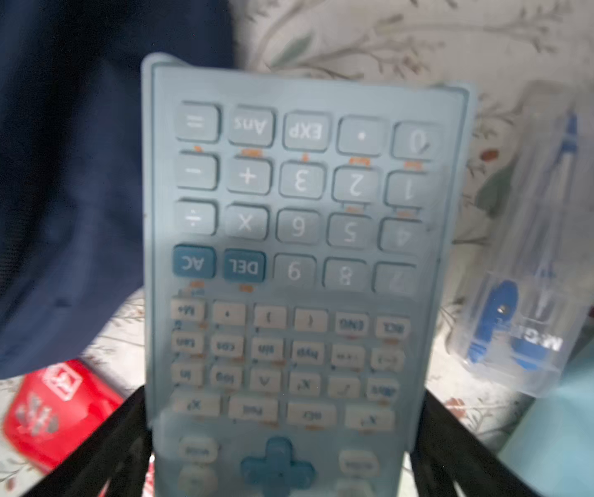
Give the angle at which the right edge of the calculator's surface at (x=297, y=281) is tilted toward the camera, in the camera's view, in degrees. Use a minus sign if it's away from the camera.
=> -2
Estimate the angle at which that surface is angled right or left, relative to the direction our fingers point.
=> left by 1°
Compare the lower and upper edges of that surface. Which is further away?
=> lower
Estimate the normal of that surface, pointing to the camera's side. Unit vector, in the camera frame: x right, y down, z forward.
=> (0.03, 0.19, -0.98)
